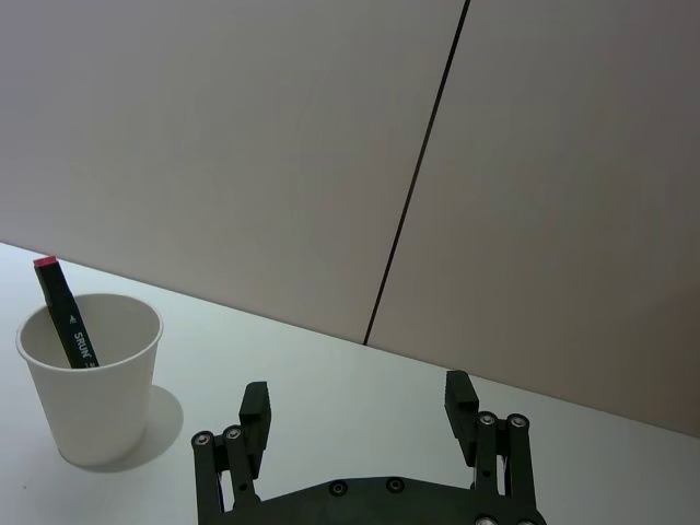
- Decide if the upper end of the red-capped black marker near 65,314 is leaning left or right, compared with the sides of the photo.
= Left.
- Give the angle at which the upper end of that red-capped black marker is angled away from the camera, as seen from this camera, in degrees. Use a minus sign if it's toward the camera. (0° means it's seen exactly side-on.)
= -7
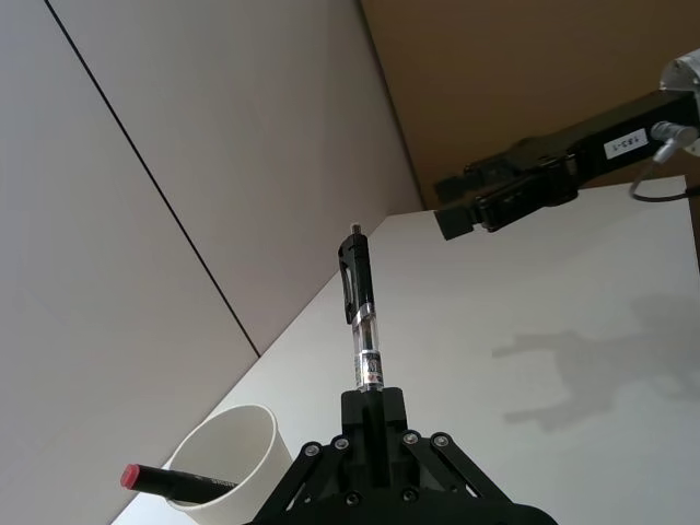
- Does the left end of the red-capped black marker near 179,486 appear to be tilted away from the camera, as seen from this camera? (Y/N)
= N
